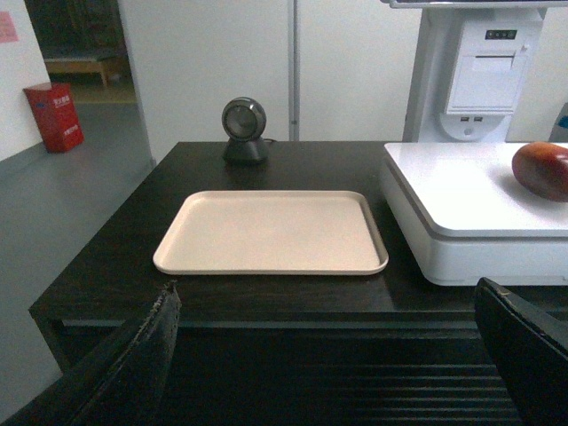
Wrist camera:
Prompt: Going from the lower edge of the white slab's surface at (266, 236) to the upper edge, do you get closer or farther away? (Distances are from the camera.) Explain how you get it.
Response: Normal (right, down, forward): x=-0.02, y=-0.87, z=-0.49
Result: Farther away

